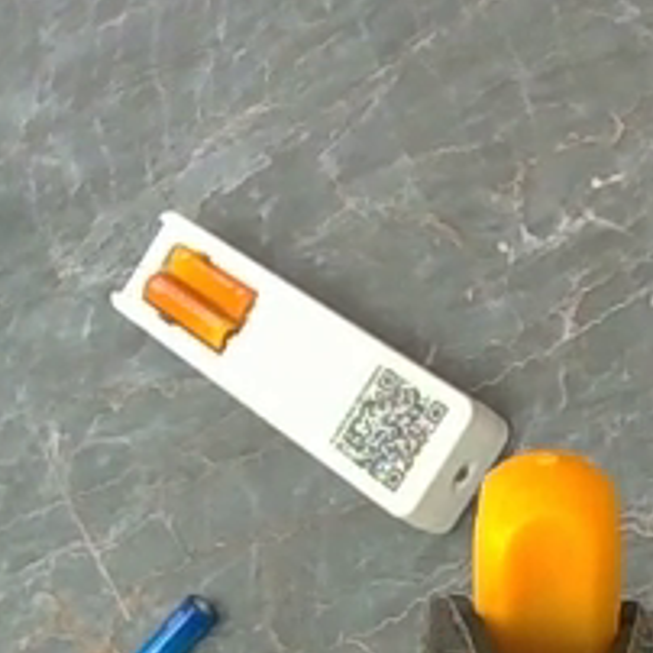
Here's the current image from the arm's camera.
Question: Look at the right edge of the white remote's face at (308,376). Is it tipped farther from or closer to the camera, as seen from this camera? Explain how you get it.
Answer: Normal (right, down, forward): x=-0.63, y=-0.38, z=-0.68
Result: Closer to the camera

